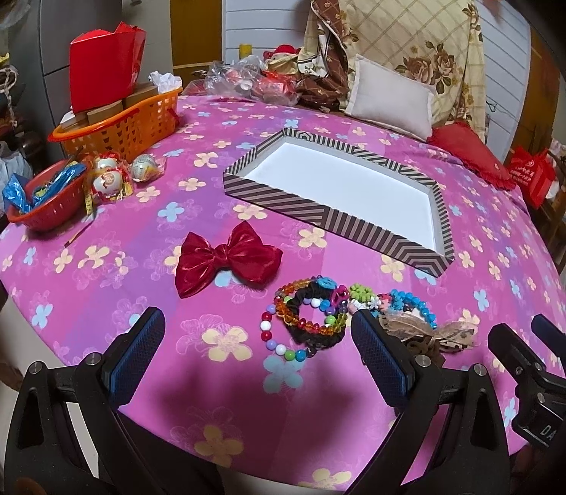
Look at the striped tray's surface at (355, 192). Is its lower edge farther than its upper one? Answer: No
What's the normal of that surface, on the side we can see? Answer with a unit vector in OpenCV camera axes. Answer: (0.10, -0.65, -0.76)
